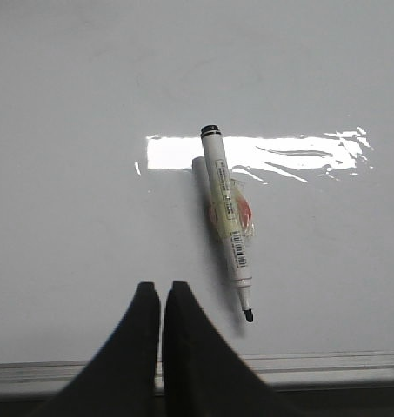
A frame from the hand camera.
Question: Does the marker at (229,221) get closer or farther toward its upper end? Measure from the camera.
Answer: farther

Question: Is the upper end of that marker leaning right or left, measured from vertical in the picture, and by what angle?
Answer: 12° left

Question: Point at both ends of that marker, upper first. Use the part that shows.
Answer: (208,125) and (251,321)

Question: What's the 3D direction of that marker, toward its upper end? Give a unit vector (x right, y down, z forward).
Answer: (-0.19, -0.96, 0.21)

